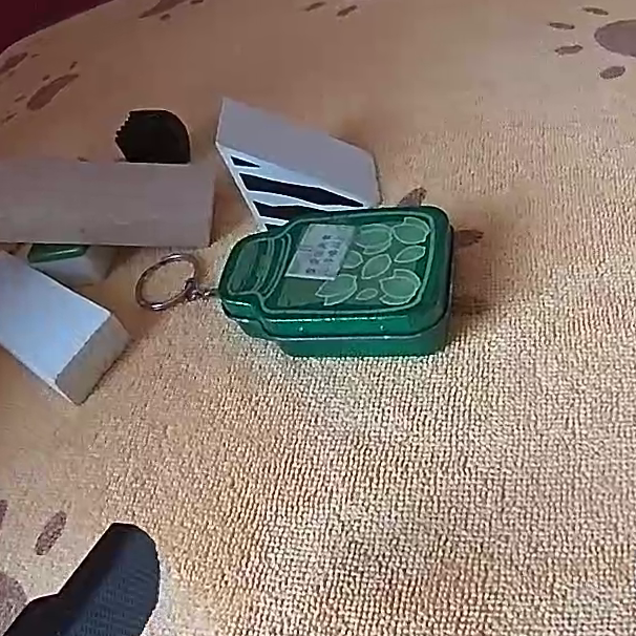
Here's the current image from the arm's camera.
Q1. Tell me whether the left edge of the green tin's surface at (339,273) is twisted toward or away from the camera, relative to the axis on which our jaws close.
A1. Away

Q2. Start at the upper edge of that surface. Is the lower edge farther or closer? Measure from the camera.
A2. Closer

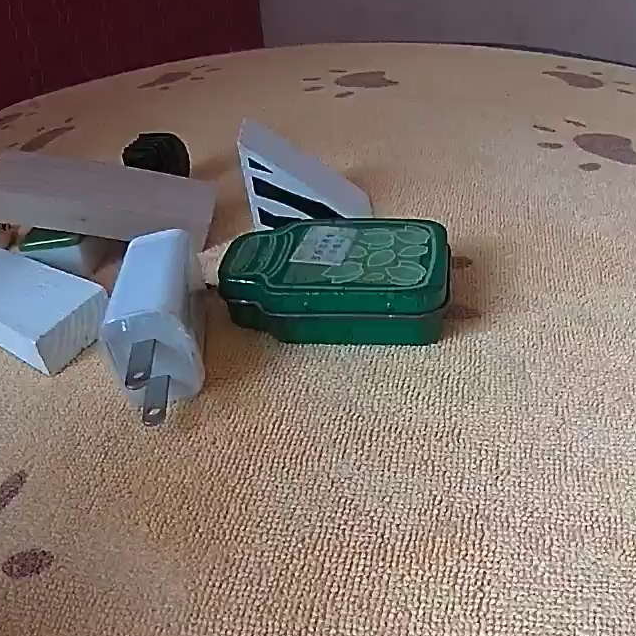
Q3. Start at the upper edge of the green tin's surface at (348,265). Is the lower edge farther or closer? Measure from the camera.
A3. Closer

